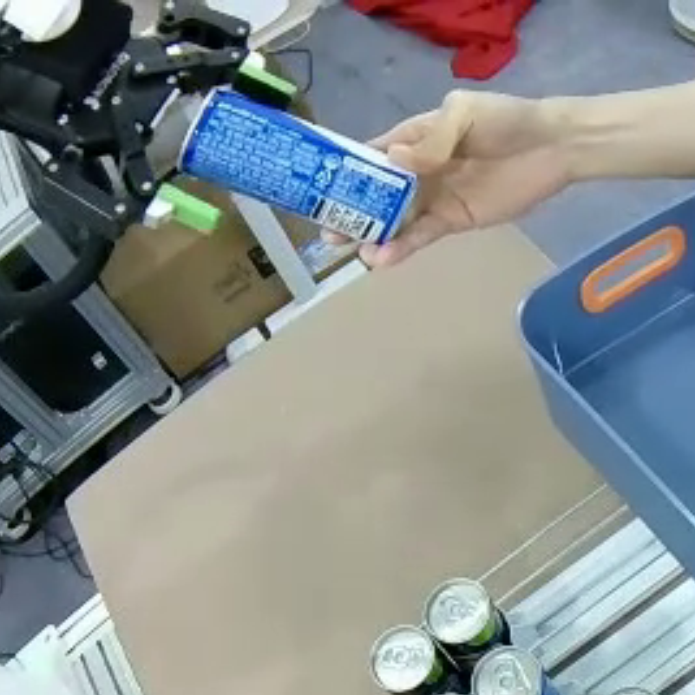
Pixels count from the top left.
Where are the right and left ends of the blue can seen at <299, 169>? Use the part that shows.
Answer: <405, 214> and <192, 127>
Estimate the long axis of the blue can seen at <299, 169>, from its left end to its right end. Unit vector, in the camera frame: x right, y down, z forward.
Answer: (0.92, 0.39, 0.09)
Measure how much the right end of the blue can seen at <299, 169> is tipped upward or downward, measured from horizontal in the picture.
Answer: 22° downward
